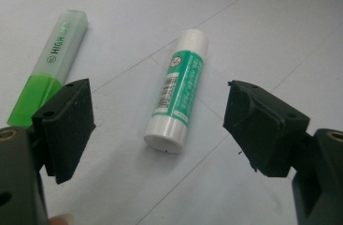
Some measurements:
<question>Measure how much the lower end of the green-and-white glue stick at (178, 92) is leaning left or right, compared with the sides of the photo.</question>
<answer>Left by 18°.</answer>
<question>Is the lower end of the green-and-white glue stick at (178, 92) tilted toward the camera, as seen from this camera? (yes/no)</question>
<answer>Yes.</answer>
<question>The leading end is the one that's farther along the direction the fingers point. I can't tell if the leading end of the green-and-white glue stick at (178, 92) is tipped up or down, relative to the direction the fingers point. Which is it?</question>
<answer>Up.</answer>
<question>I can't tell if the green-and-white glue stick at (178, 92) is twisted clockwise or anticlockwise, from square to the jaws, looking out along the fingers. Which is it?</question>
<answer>Clockwise.</answer>
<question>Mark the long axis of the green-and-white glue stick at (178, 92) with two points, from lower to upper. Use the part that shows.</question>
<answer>(160, 150) and (198, 30)</answer>
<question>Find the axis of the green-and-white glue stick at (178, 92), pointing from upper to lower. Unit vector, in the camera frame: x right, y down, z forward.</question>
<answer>x=-0.27, y=0.83, z=-0.49</answer>
